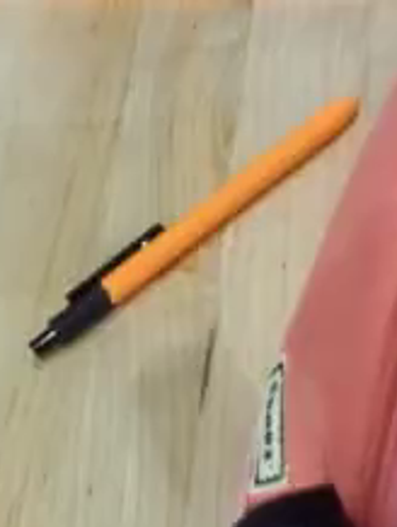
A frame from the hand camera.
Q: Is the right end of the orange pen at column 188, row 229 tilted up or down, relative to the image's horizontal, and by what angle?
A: 36° up.
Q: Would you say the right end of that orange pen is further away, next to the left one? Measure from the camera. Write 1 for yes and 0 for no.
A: 1
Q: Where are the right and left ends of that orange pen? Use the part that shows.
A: column 359, row 103 and column 31, row 345
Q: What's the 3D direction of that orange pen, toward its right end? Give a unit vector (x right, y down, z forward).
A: [0.80, -0.58, 0.19]
